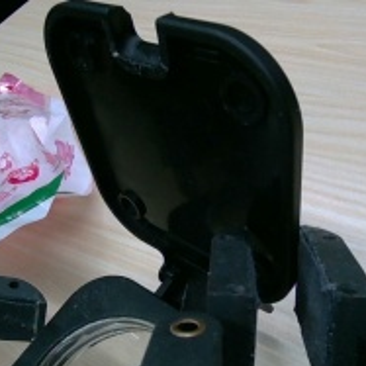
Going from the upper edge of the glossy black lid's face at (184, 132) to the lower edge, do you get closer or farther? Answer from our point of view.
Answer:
Farther.
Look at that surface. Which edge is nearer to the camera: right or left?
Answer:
The right edge.
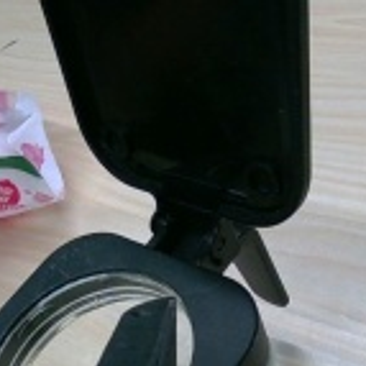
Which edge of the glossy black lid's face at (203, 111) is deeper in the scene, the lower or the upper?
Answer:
The lower edge.
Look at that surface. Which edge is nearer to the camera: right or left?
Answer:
The right edge.
